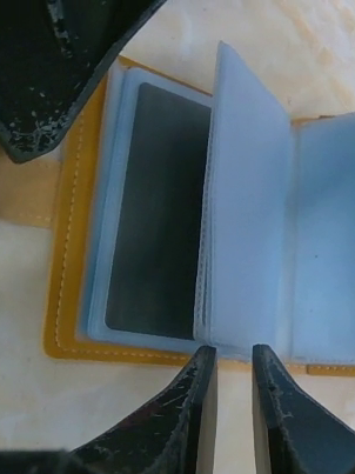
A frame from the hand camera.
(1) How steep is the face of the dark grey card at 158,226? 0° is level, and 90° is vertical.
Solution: 1°
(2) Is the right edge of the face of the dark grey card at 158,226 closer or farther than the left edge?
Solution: Farther
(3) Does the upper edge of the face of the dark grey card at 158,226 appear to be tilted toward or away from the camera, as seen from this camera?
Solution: Away from the camera
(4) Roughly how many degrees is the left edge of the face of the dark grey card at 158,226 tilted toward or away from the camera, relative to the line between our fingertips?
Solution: Toward the camera by 35°
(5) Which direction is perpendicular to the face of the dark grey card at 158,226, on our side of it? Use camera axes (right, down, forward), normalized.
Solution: (0.47, -0.17, -0.87)
